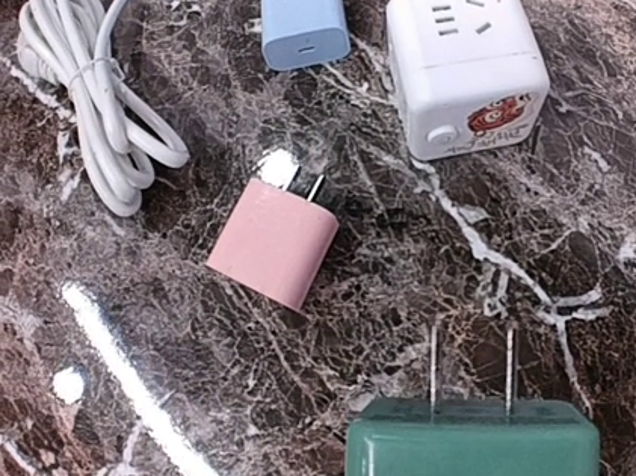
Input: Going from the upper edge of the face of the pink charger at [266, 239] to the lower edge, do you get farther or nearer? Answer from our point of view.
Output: nearer
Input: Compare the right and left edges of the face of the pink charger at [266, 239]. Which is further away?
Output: the left edge
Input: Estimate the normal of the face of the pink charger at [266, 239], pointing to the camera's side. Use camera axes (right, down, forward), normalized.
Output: (-0.19, -0.28, -0.94)
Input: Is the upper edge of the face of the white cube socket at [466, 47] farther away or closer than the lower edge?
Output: farther away
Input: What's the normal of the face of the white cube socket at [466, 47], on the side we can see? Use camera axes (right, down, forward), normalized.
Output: (-0.19, -0.24, -0.95)
